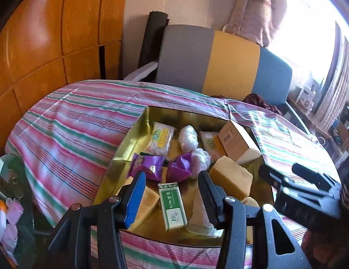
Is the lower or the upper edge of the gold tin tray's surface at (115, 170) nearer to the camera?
The upper edge

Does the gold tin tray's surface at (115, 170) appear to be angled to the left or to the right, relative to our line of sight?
To the right

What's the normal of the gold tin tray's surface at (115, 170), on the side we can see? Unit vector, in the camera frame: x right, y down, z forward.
[0.99, 0.16, -0.04]

